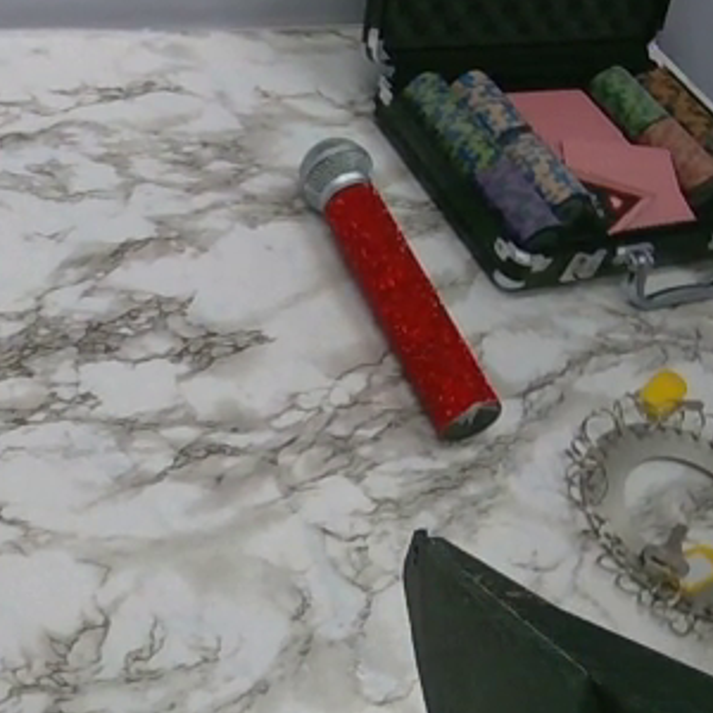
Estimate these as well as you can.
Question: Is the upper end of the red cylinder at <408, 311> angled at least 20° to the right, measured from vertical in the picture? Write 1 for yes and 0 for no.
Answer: 0

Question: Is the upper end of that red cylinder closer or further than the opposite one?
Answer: Further

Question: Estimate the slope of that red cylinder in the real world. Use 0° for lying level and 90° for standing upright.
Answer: 1°

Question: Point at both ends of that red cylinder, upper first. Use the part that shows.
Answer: <342, 188> and <474, 433>

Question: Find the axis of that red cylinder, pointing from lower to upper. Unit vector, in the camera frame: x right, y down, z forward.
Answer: x=-0.38, y=-0.78, z=0.50

